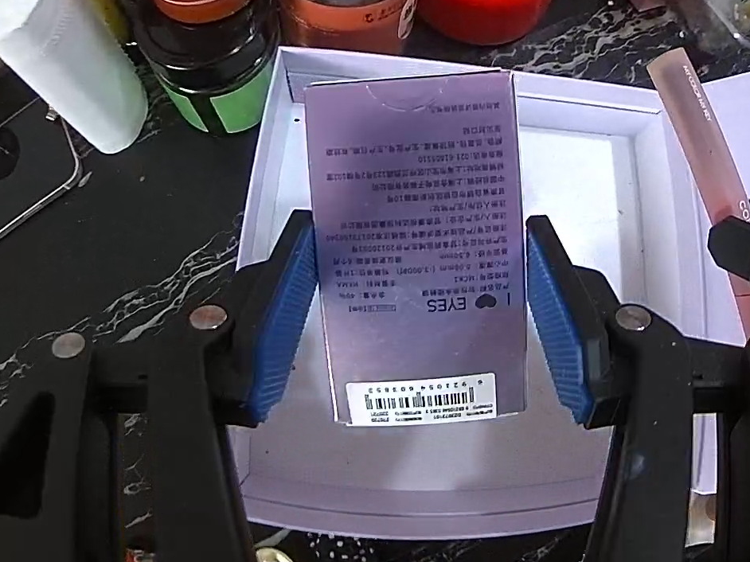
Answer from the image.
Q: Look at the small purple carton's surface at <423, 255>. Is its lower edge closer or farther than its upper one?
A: Farther
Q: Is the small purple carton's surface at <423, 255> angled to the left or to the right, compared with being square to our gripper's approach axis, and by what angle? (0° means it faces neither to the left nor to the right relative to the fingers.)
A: 0°
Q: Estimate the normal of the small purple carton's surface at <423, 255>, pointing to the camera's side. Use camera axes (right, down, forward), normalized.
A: [-0.07, 0.28, -0.96]
